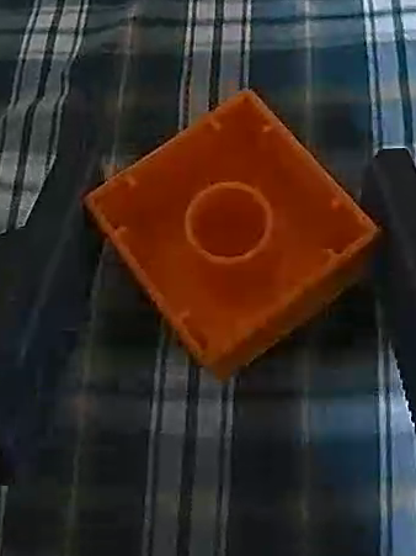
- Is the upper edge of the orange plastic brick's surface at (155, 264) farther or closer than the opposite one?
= Farther
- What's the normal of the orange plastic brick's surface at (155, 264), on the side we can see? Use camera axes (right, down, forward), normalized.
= (-0.12, -0.17, -0.98)
